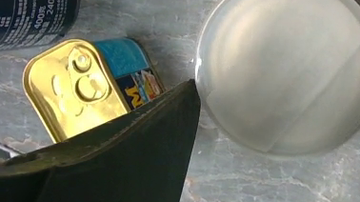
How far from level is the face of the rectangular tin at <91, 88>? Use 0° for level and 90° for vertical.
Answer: 2°
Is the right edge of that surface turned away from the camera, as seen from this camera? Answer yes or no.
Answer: no
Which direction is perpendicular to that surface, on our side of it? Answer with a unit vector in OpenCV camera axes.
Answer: [-0.43, 0.27, -0.86]
